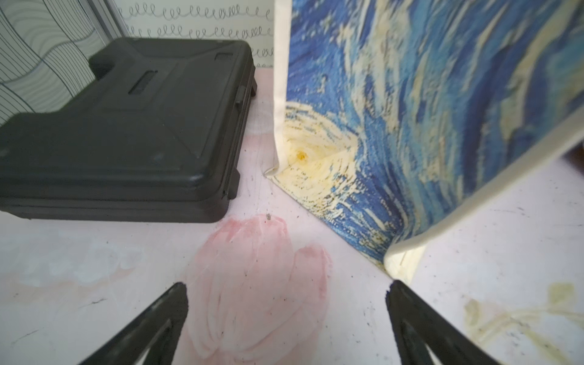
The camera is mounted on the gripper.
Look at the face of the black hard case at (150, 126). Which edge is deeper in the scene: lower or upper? Upper.
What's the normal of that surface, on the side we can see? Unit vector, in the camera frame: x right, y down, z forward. [0.03, -0.61, -0.79]
